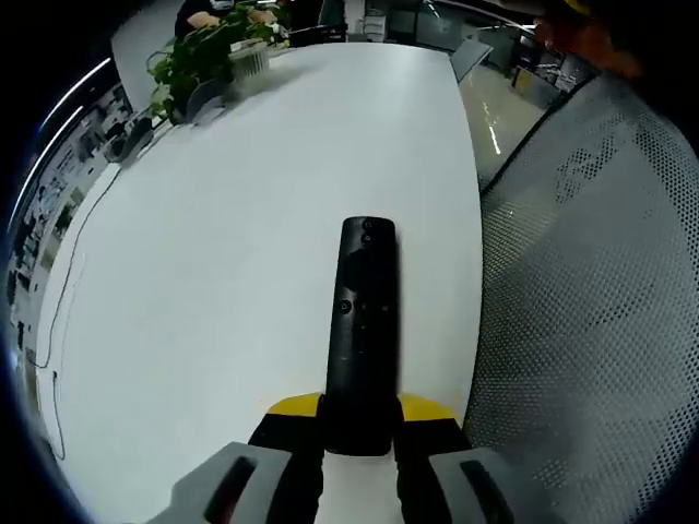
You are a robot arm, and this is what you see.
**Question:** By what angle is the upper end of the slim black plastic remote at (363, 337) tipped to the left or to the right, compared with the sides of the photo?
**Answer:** Right by 3°.

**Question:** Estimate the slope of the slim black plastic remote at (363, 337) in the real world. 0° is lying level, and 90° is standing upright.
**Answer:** 1°.

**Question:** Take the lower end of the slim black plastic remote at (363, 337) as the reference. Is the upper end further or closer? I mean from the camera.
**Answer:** Further.

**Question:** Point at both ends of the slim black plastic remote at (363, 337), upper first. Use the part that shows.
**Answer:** (369, 217) and (356, 456)

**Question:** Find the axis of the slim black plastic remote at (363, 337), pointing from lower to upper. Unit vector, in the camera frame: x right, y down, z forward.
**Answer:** (0.08, -0.89, 0.46)

